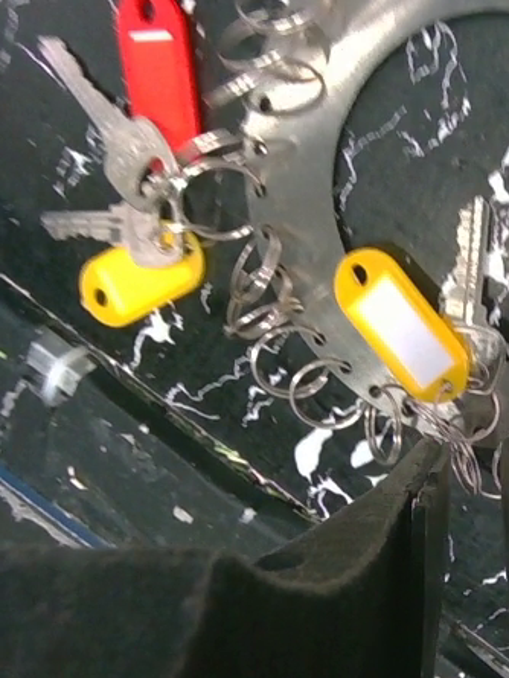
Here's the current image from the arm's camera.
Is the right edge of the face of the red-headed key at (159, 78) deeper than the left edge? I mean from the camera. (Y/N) N
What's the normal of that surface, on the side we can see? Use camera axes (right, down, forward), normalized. (-0.56, 0.26, -0.79)
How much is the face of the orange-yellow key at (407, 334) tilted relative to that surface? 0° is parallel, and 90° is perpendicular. 3 degrees.
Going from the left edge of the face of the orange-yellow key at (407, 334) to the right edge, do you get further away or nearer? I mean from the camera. Nearer.
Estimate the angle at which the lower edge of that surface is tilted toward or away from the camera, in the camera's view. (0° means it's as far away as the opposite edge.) Away by 13 degrees.
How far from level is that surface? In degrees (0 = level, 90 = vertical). 6 degrees.
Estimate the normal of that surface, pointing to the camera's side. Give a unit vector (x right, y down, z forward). (-0.54, 0.22, -0.81)
